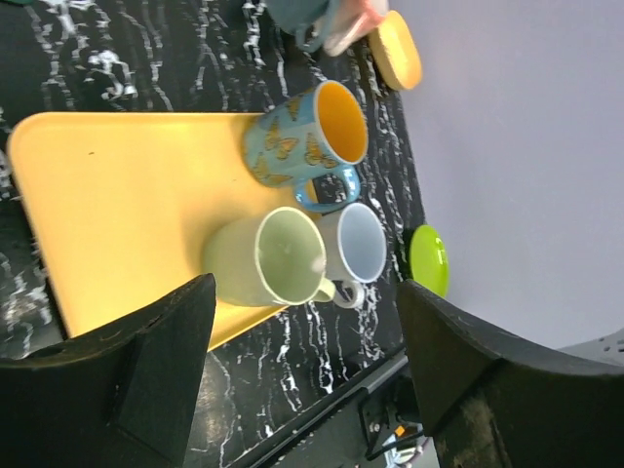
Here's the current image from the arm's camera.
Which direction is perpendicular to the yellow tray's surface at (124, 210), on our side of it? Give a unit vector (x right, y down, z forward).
(0.75, -0.15, -0.65)

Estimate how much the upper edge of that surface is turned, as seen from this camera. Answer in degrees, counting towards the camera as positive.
-12

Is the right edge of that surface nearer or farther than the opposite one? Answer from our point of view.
Farther.

